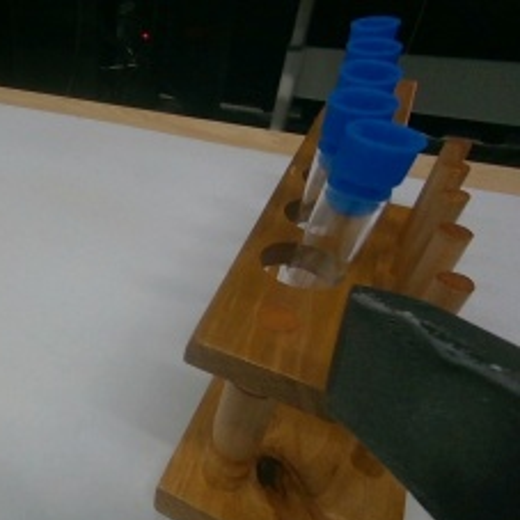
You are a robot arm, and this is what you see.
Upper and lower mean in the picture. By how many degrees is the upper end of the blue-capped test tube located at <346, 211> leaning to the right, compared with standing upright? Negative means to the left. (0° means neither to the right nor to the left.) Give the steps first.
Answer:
Ends: upper <389, 122>; lower <307, 291>
Axis, lower to upper (right, down, forward): [0.21, -0.69, -0.69]
Up: [0.19, -0.81, -0.56]
Result: 4
